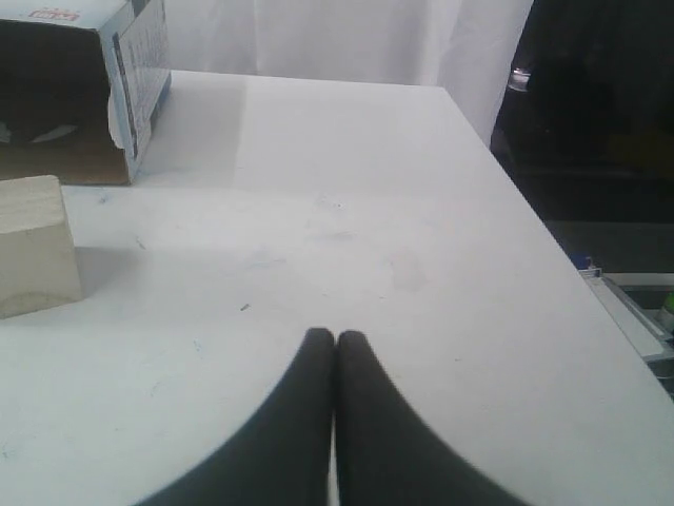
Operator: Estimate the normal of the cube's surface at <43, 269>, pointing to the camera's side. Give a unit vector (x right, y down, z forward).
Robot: (0.46, 0.57, -0.68)
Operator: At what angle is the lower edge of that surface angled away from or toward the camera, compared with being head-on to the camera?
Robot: 37 degrees away from the camera
